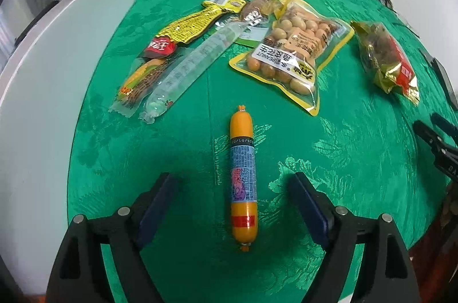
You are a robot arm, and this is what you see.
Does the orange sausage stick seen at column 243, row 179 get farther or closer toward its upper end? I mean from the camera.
Farther
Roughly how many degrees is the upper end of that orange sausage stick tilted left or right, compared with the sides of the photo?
2° left
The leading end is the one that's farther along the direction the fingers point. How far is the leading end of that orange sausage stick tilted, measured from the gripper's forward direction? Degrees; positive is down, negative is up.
-50
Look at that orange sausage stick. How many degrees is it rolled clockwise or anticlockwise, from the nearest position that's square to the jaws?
1° anticlockwise
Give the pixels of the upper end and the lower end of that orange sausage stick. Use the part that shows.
column 240, row 105 and column 245, row 251
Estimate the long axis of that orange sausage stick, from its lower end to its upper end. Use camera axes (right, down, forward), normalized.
x=-0.01, y=-0.96, z=0.29
